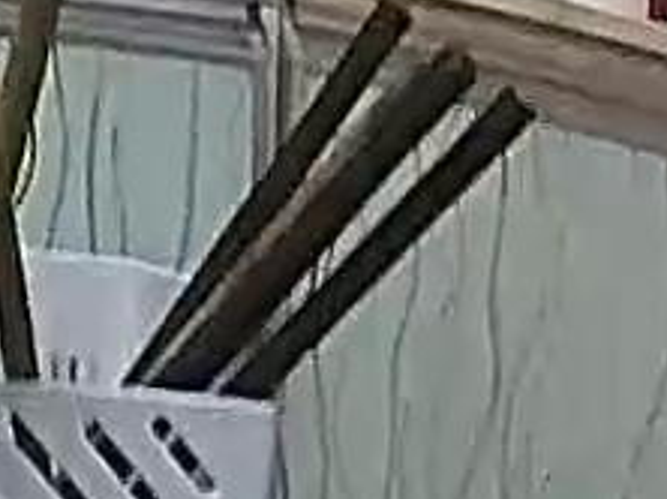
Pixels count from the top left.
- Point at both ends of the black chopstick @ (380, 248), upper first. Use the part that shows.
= (525, 98) and (232, 401)
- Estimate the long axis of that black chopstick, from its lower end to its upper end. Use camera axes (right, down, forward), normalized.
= x=0.69, y=-0.72, z=-0.10
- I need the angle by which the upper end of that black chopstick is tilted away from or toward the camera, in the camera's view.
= 5° toward
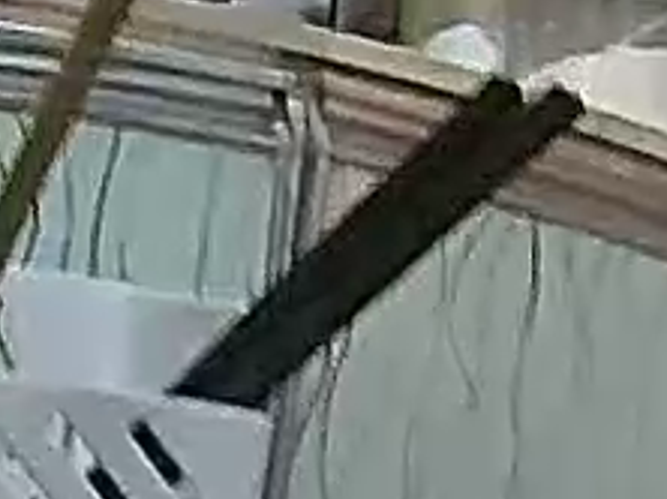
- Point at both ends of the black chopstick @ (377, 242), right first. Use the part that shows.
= (561, 80) and (195, 411)
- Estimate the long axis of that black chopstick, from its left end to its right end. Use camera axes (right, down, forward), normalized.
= x=0.71, y=-0.70, z=-0.10
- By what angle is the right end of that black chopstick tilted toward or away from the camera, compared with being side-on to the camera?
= 5° toward
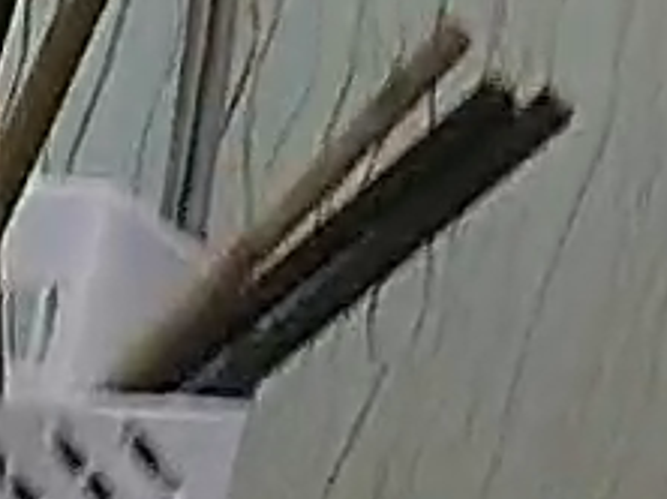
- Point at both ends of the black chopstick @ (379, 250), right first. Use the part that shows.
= (559, 94) and (195, 405)
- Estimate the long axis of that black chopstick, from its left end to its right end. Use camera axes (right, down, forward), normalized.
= x=0.74, y=-0.63, z=-0.24
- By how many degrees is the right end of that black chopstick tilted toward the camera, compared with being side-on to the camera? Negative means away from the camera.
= 13
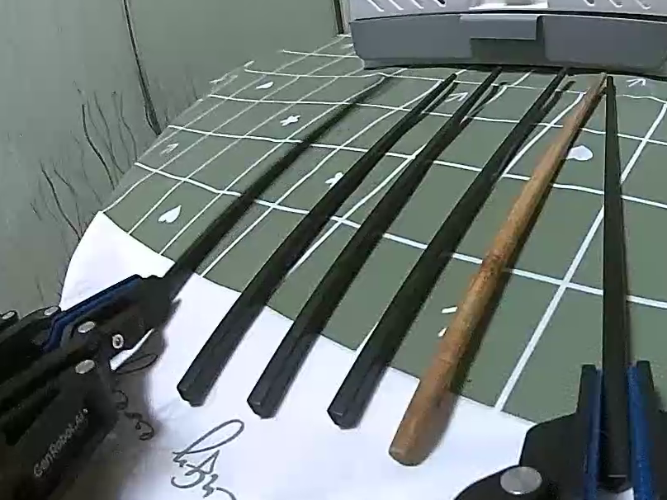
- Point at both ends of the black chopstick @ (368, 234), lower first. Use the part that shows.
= (256, 414) and (502, 69)
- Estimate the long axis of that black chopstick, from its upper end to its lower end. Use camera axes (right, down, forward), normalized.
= x=-0.50, y=0.64, z=-0.59
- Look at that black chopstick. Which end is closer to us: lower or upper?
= lower
